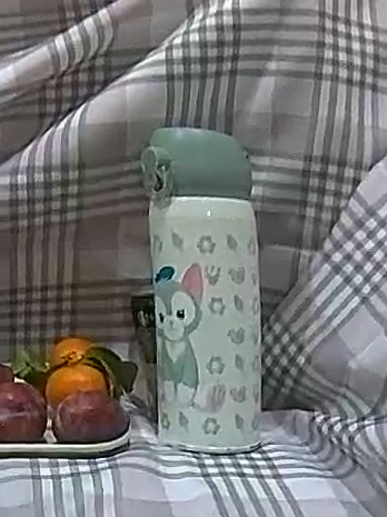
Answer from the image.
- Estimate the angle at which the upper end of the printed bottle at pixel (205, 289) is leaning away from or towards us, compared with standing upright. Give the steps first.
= Ends: upper (187, 127); lower (213, 453)
Axis, lower to upper (right, down, forward): x=-0.04, y=-1.00, z=0.01
Up: x=0.04, y=-0.97, z=-0.22
Result: away by 13°
